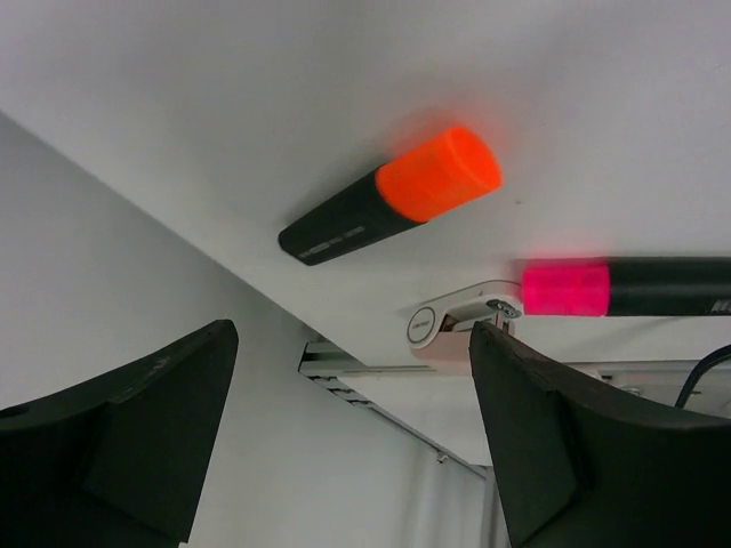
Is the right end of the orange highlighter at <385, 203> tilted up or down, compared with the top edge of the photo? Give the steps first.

Ends: right <492, 150>; left <283, 253>
Result: up

